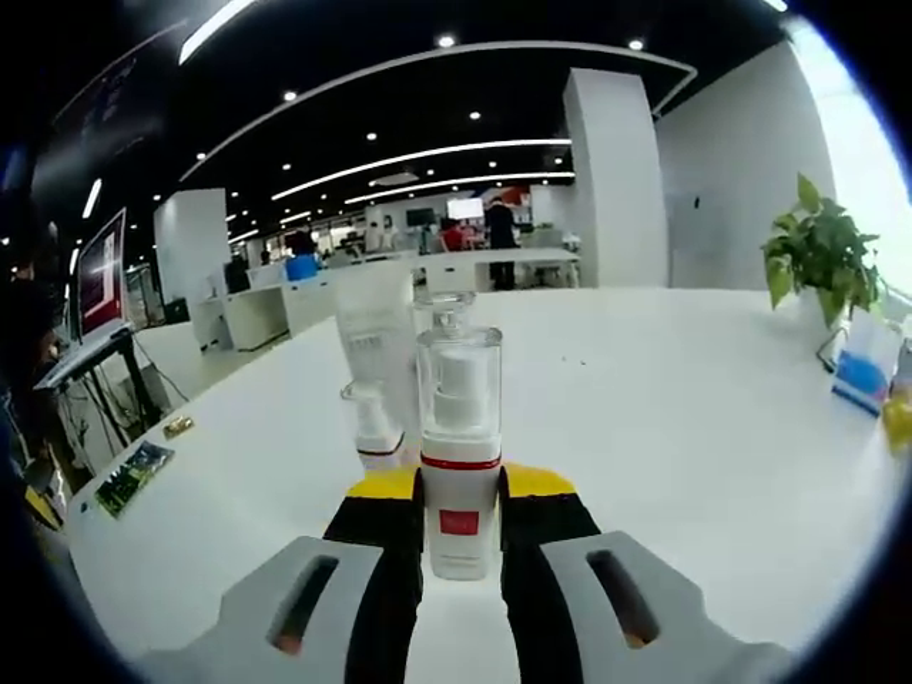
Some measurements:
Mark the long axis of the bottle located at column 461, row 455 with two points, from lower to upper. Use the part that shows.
column 460, row 579 and column 462, row 328
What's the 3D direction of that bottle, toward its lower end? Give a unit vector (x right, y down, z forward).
[0.00, 0.98, 0.20]
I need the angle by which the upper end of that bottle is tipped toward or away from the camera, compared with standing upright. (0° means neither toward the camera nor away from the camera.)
away by 8°
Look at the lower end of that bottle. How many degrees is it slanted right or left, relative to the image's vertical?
0°
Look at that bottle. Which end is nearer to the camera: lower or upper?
upper
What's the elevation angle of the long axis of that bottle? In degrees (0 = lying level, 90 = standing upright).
80°
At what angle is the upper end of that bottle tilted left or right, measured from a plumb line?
right by 7°
